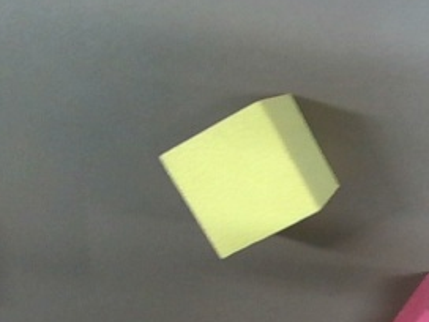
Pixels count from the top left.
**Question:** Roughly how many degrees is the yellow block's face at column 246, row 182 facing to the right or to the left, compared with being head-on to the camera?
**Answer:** left by 18 degrees

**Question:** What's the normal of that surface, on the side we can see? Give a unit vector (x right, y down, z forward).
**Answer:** (-0.35, 0.15, -0.92)

